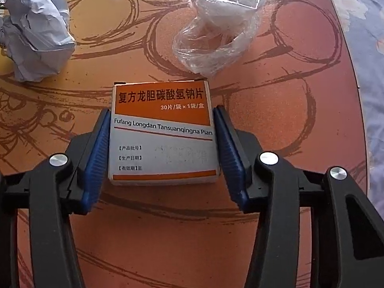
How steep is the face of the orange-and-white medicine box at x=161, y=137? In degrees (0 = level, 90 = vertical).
2°
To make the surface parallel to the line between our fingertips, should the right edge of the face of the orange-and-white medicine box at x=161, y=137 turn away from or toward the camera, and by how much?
Turn it 2° away from the camera
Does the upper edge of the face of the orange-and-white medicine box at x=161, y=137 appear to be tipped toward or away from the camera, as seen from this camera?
Away from the camera
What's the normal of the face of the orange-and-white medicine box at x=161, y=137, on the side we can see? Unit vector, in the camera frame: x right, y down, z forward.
(0.06, -0.23, -0.97)
